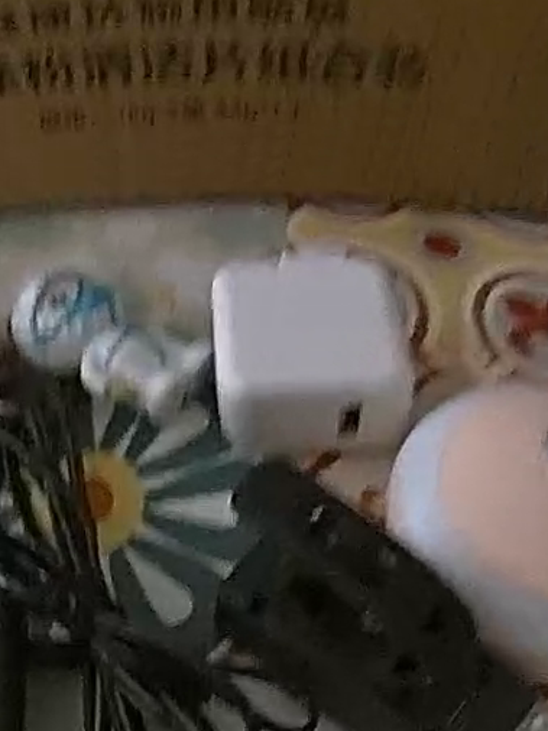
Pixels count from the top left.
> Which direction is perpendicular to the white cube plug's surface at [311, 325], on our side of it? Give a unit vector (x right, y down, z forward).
[-0.03, -0.61, -0.79]
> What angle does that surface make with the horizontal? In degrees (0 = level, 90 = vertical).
4 deg
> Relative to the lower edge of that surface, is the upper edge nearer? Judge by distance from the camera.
No
